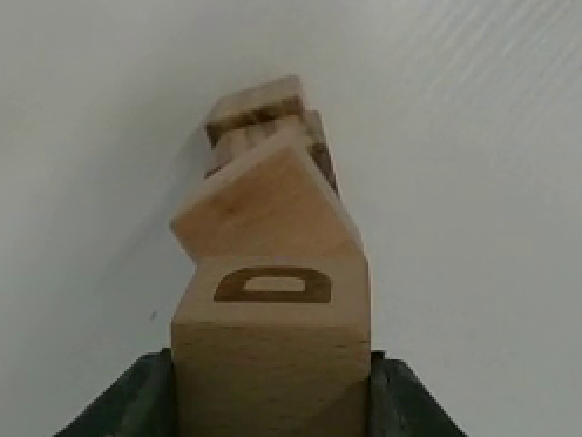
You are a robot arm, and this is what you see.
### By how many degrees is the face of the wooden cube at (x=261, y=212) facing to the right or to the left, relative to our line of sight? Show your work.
Normal (right, down, forward): [-0.13, 0.09, -0.99]
Result: 9 degrees to the left

